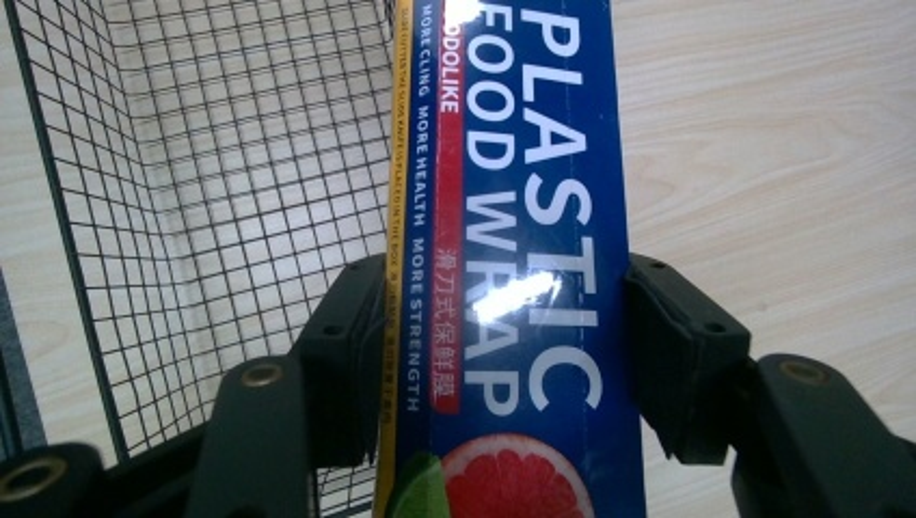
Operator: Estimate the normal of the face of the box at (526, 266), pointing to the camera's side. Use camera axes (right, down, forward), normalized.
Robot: x=0.18, y=-0.25, z=-0.95
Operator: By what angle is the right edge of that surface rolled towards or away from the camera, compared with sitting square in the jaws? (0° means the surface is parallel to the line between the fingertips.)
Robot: away by 11 degrees
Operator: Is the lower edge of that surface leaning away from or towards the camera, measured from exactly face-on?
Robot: towards
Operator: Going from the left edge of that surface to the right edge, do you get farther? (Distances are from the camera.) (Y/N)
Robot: Y
